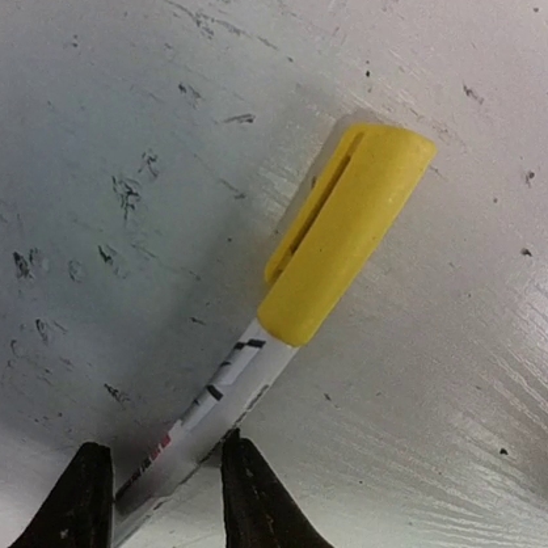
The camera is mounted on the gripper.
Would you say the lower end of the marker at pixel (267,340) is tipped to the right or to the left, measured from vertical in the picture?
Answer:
To the left
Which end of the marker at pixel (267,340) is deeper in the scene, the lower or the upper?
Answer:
The lower end
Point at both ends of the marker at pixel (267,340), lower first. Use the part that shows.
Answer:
(107,540) and (402,123)
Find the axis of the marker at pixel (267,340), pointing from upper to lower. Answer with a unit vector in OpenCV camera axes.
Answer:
x=-0.53, y=0.82, z=0.23
